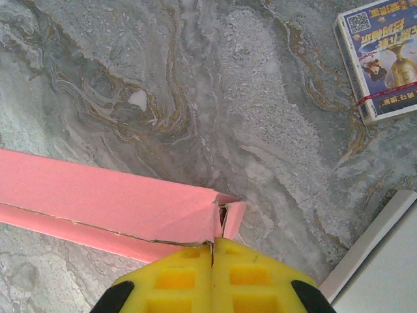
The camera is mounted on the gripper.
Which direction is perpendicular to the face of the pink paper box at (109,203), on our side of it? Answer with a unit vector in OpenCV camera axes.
[-0.10, -0.59, -0.80]
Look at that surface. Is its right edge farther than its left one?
nope
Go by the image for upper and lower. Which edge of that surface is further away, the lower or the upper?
upper
